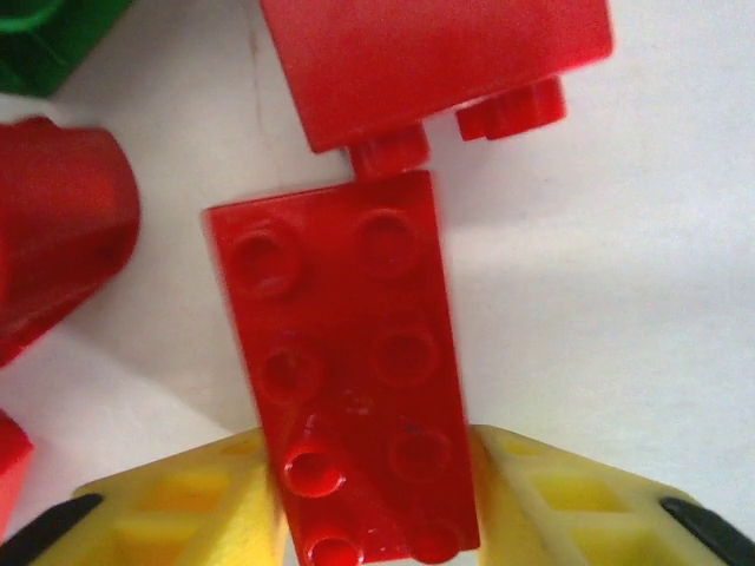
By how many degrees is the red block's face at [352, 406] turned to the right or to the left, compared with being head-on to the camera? 1° to the right
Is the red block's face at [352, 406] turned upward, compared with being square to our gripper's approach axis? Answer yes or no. yes
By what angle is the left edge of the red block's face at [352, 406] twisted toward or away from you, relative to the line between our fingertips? 4° toward me
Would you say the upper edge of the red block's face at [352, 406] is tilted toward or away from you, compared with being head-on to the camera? toward me
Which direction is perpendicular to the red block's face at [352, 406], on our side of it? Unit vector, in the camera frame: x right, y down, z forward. x=0.07, y=0.30, z=-0.95
